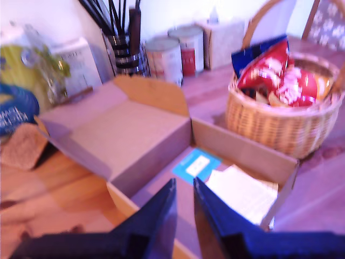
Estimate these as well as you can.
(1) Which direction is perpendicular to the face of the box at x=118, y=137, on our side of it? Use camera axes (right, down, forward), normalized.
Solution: (-0.09, -0.74, -0.66)
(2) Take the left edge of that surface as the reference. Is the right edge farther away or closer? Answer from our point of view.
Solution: closer
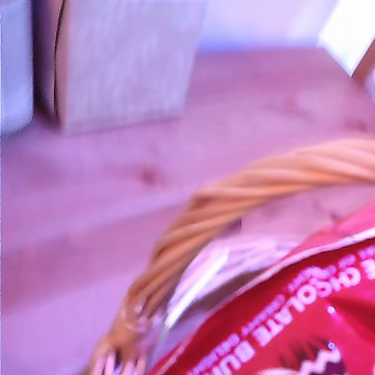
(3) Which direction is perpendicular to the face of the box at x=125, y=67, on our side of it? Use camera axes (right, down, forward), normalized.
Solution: (0.49, 0.69, -0.52)
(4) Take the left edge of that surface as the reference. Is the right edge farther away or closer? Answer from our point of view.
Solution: farther away
